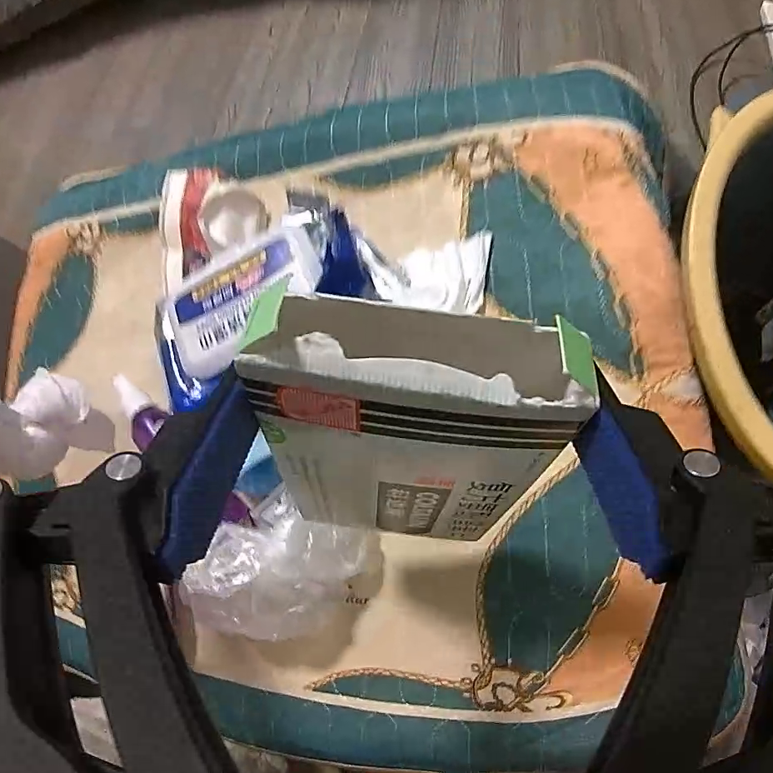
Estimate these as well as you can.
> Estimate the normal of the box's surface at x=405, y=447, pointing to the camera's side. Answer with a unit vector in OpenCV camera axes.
[-0.13, 0.86, -0.50]
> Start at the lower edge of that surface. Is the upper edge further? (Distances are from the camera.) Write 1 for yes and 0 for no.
0
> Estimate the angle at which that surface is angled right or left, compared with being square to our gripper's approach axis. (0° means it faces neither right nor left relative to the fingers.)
left by 7 degrees
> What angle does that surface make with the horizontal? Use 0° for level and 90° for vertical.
68 degrees
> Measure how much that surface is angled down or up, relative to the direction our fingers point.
down by 28 degrees
